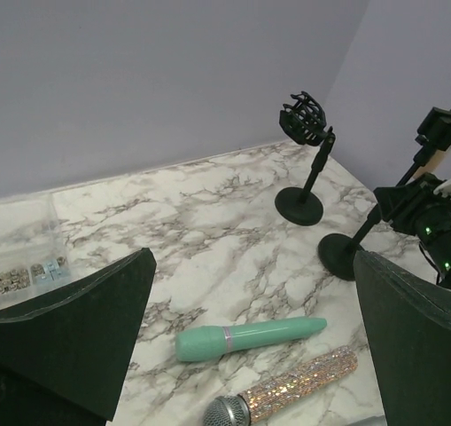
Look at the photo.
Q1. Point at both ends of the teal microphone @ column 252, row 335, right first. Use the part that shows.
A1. column 326, row 322 and column 176, row 348

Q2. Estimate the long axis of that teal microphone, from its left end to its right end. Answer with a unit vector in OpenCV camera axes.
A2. [0.93, 0.01, 0.37]

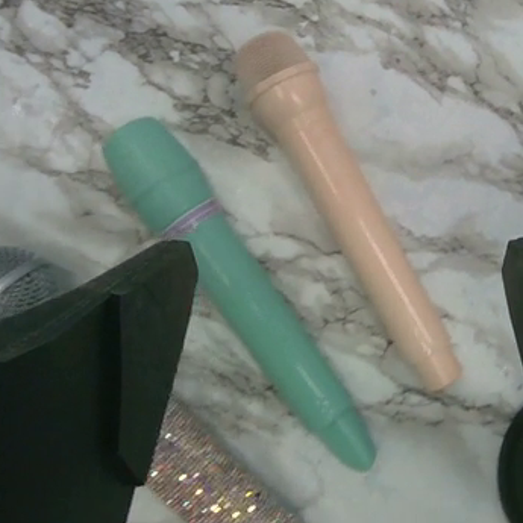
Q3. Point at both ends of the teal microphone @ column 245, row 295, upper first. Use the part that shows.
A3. column 128, row 123 and column 366, row 470

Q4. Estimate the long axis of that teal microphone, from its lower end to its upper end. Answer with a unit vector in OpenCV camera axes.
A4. [-0.57, -0.82, -0.03]

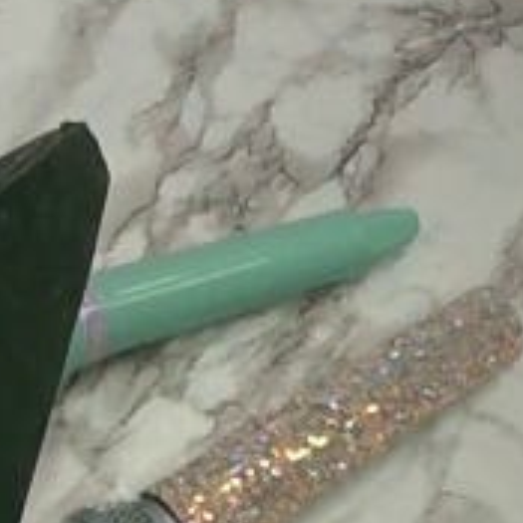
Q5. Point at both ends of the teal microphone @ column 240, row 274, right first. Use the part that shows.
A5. column 418, row 221 and column 50, row 330

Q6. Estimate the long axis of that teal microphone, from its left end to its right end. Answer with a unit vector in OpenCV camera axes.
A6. [0.85, -0.24, 0.47]

